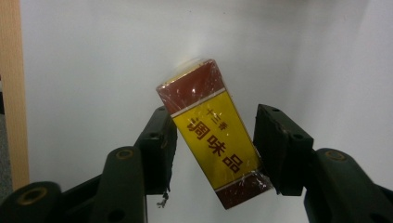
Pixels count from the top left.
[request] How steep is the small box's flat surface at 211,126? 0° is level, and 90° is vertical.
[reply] 1 degree.
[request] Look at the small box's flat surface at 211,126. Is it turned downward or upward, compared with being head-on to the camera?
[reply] Down.
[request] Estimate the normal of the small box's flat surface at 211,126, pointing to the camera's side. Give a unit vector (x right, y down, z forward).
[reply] (0.05, 0.25, -0.97)
